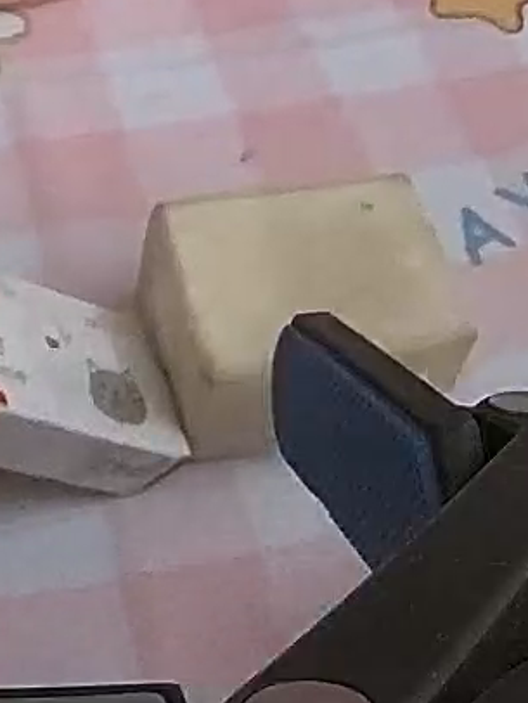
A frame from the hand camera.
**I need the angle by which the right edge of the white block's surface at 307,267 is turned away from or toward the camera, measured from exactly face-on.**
14 degrees away from the camera

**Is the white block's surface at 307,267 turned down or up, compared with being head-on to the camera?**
up

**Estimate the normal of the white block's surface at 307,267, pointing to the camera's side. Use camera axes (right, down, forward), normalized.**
[0.18, -0.51, -0.84]

